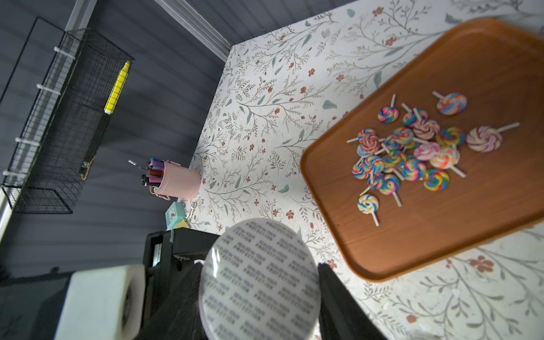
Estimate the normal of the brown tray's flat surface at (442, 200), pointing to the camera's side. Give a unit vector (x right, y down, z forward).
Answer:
x=-0.62, y=-0.24, z=-0.75
